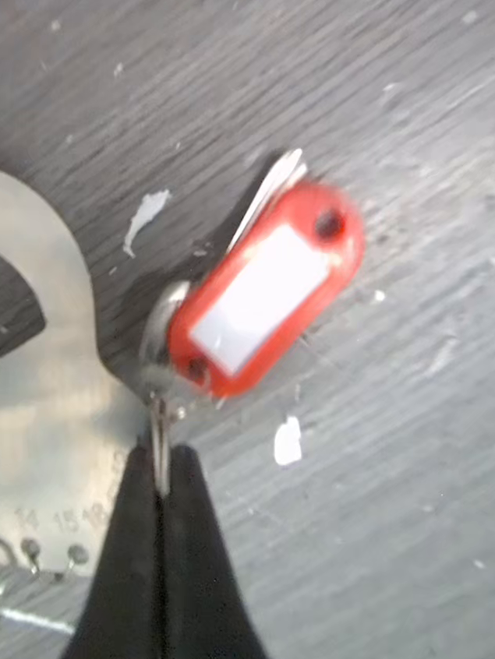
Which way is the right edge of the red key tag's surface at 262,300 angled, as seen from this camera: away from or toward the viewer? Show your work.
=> Normal (right, down, forward): [0.11, 0.41, -0.90]
Result: away from the viewer
